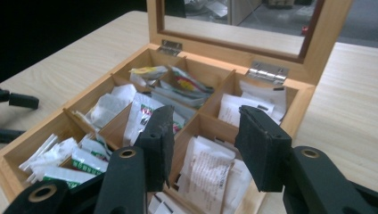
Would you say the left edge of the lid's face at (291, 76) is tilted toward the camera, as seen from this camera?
Nope.
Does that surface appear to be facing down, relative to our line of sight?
Yep.
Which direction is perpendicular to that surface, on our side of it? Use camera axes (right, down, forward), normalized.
(-0.60, 0.39, -0.70)
